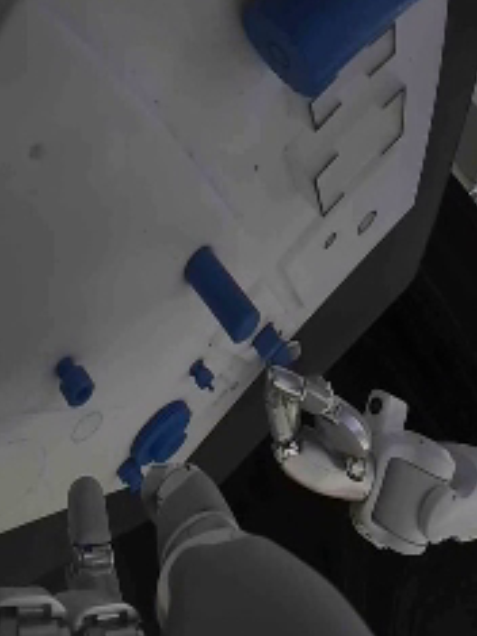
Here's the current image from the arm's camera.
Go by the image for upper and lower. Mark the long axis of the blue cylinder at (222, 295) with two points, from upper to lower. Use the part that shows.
(192, 256) and (250, 334)
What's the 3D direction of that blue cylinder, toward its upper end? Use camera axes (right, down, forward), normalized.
[-0.63, -0.72, 0.28]
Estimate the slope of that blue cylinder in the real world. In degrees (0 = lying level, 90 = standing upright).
85 degrees.
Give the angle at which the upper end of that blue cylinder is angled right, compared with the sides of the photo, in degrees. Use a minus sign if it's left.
-37
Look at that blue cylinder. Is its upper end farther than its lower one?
Yes.
